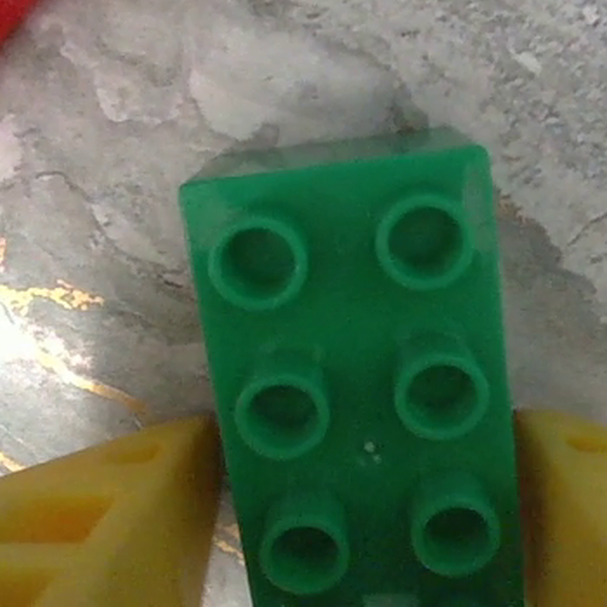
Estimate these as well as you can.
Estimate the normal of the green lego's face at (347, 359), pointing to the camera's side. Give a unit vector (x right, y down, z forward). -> [-0.05, 0.34, -0.94]
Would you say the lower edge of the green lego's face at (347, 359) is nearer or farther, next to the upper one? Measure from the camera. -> farther
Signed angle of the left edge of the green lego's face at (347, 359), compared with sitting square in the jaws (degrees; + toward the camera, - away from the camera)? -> 1
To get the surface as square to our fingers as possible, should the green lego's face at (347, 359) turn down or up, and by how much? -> turn it down by 15 deg
